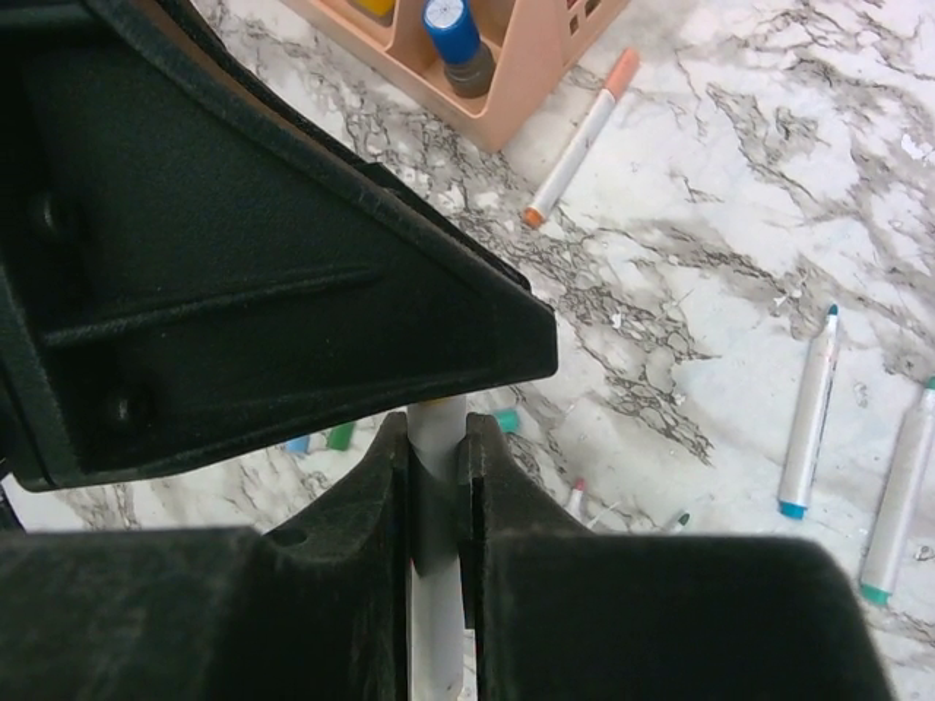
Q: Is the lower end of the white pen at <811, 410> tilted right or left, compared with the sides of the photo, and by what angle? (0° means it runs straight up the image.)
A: left by 12°
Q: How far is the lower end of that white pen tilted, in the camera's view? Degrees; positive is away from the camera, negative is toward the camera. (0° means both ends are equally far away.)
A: -7
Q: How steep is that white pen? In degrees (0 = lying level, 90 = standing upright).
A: 2°
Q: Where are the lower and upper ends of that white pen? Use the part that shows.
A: <787, 516> and <834, 304>
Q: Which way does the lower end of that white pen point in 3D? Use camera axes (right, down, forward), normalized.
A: (-0.26, 0.96, -0.08)
